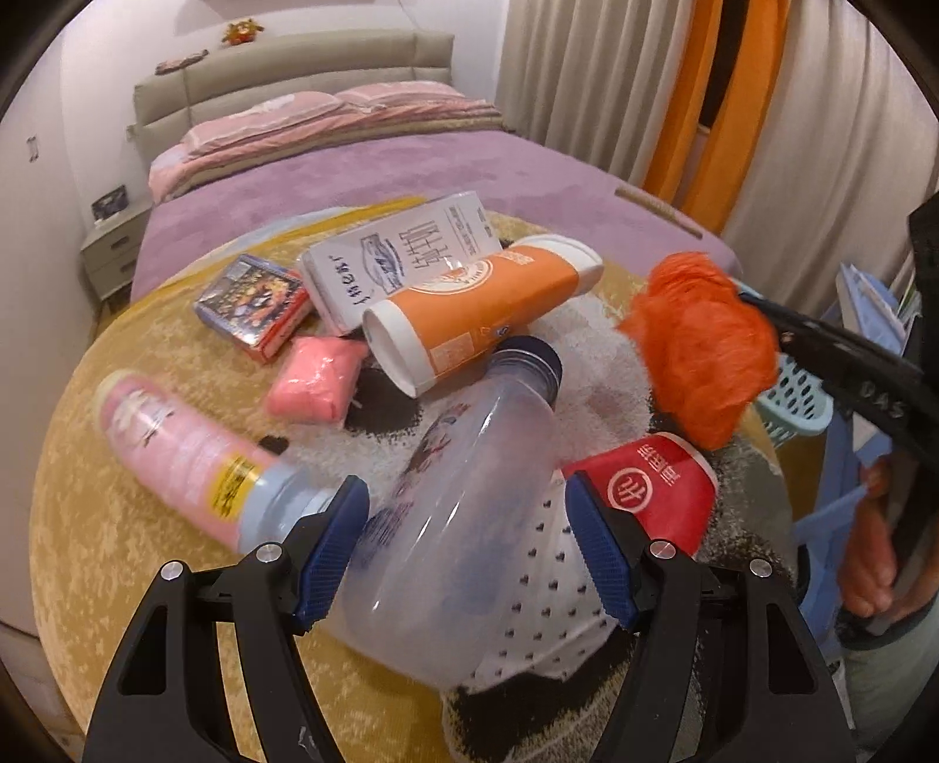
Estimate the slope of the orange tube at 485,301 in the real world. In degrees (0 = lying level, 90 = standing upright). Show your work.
Ends: left 378,363; right 594,245
Axis, right to left (right, down, forward): [-0.80, 0.52, -0.31]
Up: [0.10, -0.60, -0.80]
Result: 9°

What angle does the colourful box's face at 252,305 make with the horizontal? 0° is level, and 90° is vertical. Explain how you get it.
Normal (right, down, forward): [0.02, -0.48, -0.88]
Up: [0.10, -0.60, -0.80]
Result: 10°

